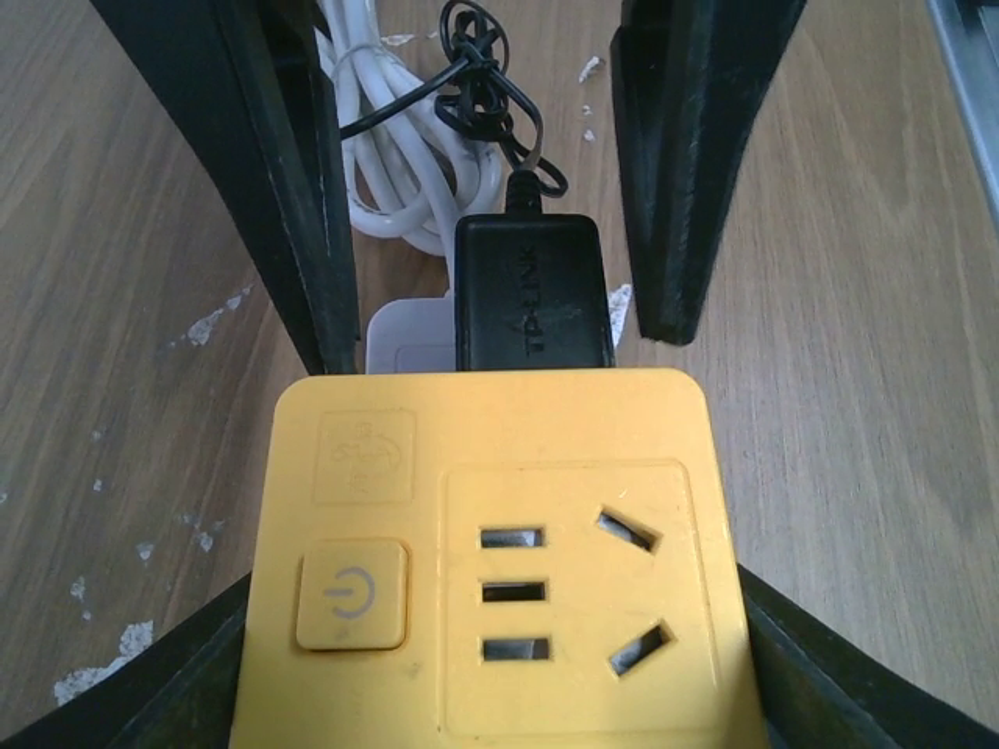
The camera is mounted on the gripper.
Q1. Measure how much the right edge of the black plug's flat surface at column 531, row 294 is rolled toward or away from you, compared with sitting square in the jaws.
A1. Away from me by 1°.

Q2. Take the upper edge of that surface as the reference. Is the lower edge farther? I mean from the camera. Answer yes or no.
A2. No.

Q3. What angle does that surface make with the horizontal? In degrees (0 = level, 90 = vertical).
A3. 1°.

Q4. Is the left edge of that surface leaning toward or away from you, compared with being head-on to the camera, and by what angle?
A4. Toward me by 4°.

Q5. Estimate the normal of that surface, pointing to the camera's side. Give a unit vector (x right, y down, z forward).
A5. x=0.02, y=-0.42, z=-0.91

